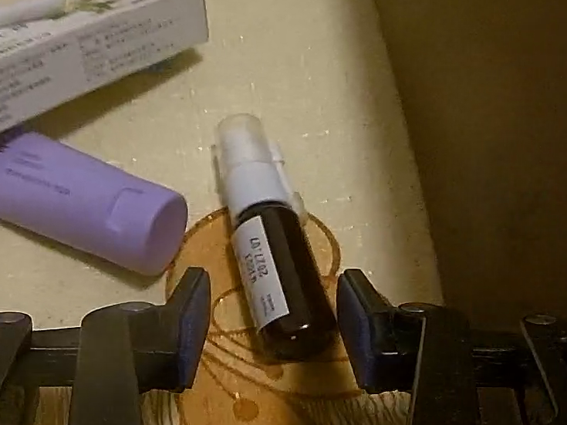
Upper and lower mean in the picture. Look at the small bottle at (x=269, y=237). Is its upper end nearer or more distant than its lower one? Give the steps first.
Ends: upper (x=232, y=116); lower (x=307, y=358)
Axis, lower to upper (right, down, forward): x=-0.26, y=-0.78, z=0.58
Result: More distant.

